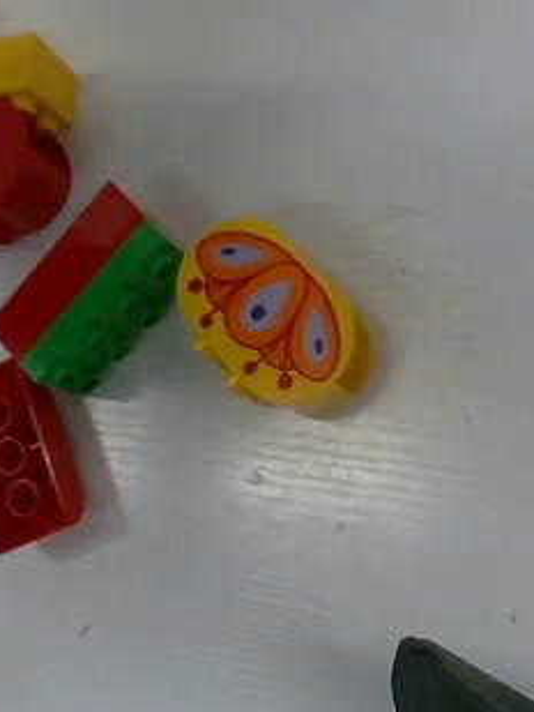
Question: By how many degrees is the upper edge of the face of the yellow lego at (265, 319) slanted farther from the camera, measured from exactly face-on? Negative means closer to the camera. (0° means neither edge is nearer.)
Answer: 13

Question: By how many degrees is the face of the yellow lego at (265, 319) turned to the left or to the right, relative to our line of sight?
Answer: 16 degrees to the left

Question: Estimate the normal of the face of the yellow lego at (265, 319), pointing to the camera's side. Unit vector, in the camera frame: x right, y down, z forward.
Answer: [-0.27, -0.19, -0.94]

